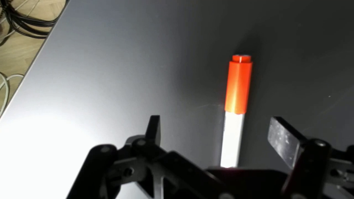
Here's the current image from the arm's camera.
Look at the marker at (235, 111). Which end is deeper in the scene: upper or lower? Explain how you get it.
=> Ends: upper (242, 54); lower (227, 167)
Axis, lower to upper (right, down, forward): (0.01, -0.93, -0.37)
Result: Lower
